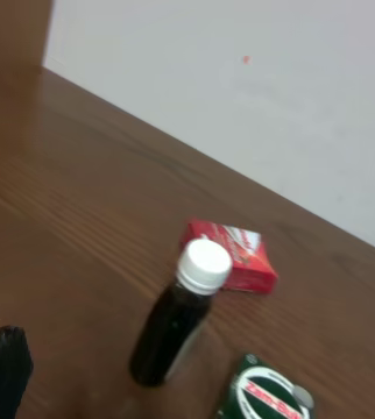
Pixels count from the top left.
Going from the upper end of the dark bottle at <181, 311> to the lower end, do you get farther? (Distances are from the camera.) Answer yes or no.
Yes.
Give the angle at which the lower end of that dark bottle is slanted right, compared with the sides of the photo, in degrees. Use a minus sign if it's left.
-30
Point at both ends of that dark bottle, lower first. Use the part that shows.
<139, 383> and <219, 245>
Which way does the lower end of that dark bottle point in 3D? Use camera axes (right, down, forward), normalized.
x=-0.41, y=0.81, z=0.42
